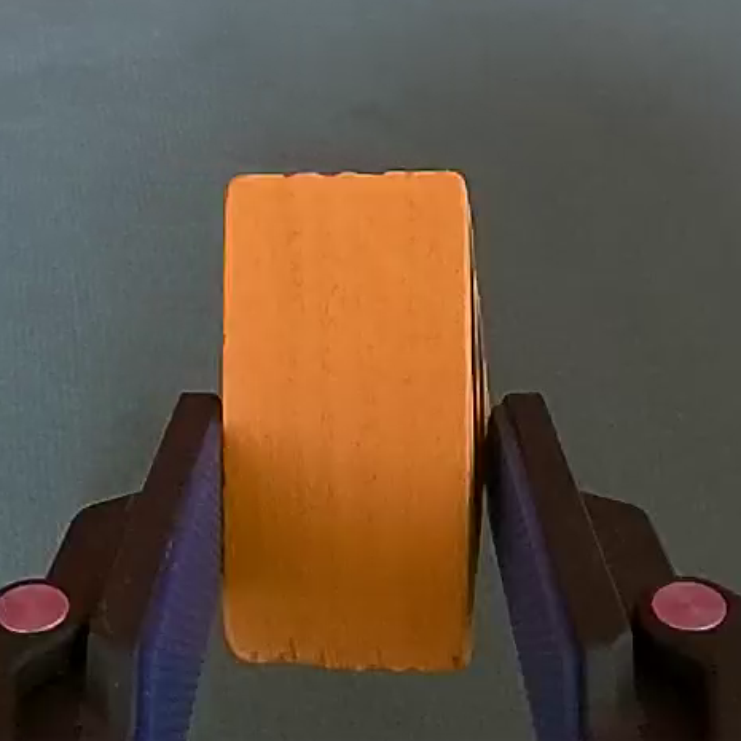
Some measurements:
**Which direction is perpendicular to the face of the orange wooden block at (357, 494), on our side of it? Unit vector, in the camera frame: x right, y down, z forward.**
x=-0.09, y=0.06, z=-0.99

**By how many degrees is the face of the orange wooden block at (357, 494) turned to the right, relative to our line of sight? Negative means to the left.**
-6

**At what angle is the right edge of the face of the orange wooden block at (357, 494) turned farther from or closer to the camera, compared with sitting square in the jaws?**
6 degrees closer

